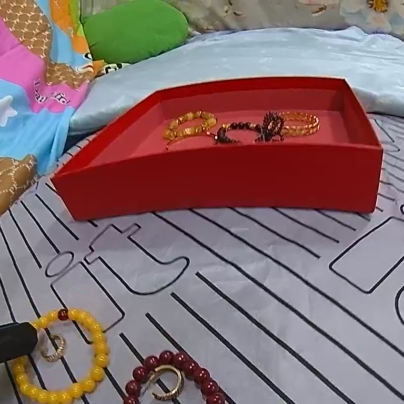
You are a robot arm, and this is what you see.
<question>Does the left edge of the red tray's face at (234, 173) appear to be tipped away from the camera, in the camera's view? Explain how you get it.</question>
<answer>Normal (right, down, forward): x=-0.23, y=0.58, z=-0.78
Result: yes</answer>
